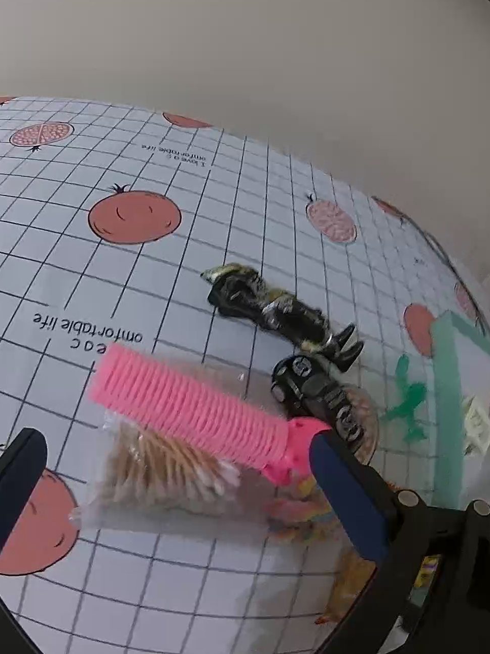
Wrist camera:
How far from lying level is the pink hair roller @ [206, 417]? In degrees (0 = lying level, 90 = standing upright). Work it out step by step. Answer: Ends: left [98, 365]; right [315, 463]
Axis, right to left (right, down, forward): x=-0.84, y=-0.46, z=-0.28
Up: x=0.37, y=-0.47, z=-0.80
Result: 7 degrees
